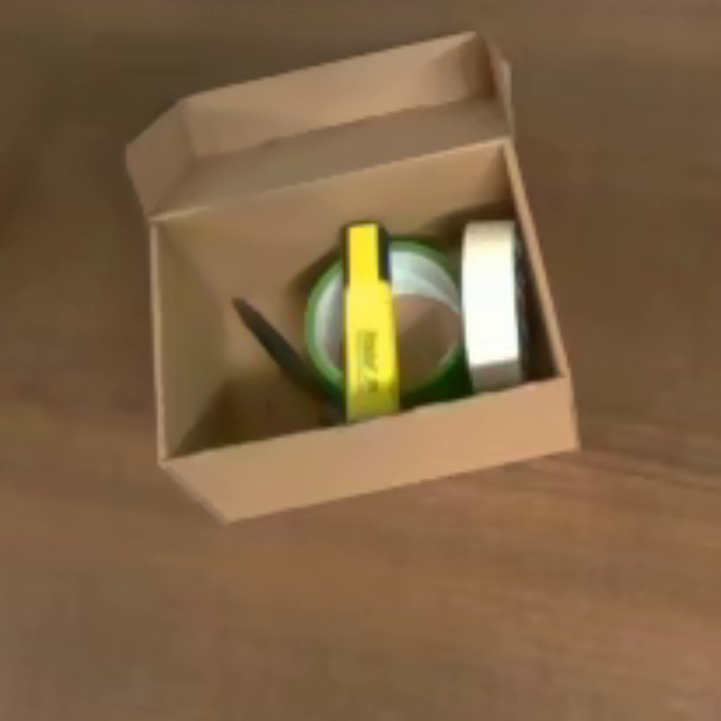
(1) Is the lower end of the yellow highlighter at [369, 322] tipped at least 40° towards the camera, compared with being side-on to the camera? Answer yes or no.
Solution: no
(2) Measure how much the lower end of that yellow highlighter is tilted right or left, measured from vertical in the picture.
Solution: right by 3°
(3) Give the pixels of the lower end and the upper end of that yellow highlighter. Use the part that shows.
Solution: [375, 420] and [363, 225]
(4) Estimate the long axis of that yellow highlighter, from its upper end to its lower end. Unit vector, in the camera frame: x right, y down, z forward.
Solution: x=0.06, y=0.97, z=-0.25
